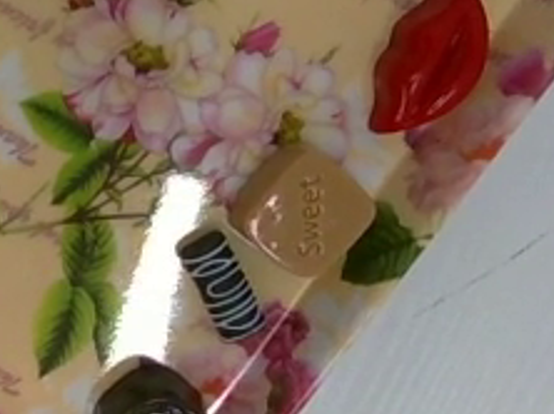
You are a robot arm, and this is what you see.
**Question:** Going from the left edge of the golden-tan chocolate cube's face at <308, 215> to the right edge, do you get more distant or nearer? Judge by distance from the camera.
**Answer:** more distant

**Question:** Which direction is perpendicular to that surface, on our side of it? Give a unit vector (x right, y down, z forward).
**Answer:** [0.29, 0.14, -0.95]

